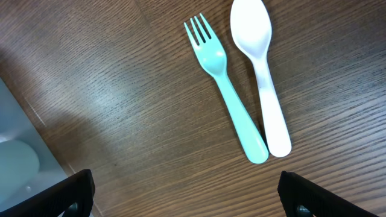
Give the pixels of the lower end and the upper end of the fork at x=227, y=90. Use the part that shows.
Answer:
x=262, y=163 and x=192, y=17
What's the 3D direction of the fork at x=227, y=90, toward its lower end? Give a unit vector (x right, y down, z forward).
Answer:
(0.46, 0.87, 0.20)
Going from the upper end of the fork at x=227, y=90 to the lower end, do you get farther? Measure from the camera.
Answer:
yes
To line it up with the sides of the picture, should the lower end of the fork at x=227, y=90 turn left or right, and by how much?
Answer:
turn it 26° left
